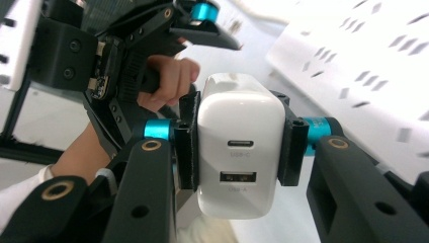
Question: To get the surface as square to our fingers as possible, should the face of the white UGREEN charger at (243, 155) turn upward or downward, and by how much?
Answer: turn it 2° up

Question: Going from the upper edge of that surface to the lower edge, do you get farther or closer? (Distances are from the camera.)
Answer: farther

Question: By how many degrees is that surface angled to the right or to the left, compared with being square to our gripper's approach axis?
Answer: 1° right

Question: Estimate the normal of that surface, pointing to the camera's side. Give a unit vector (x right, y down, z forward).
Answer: x=0.02, y=0.35, z=-0.94

